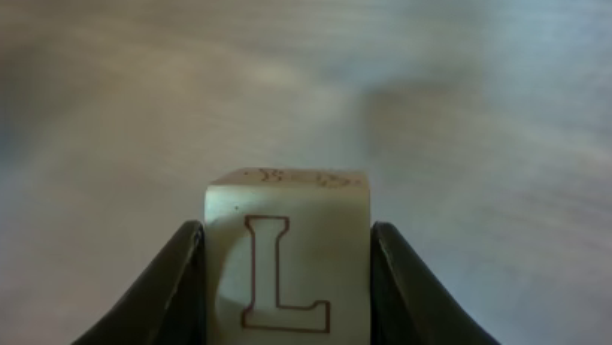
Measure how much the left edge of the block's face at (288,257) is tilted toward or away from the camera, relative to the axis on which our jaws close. away from the camera by 9°
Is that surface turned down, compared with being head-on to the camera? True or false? true
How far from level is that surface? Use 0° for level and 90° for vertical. 12°
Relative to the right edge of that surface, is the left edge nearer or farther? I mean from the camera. farther
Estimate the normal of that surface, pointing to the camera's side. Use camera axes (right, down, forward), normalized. x=-0.12, y=0.11, z=-0.99
